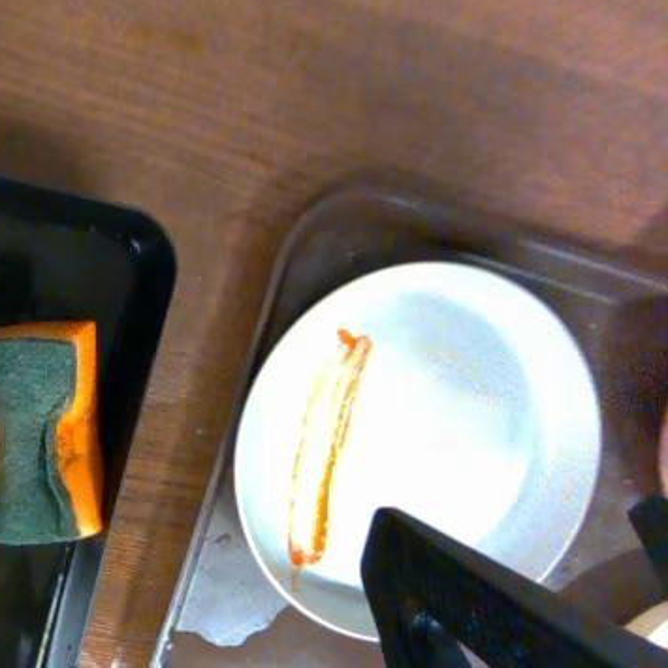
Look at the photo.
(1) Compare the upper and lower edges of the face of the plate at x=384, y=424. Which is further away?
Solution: lower
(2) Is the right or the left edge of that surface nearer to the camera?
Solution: left
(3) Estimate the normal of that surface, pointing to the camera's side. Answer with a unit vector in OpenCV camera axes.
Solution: x=0.48, y=0.10, z=-0.87
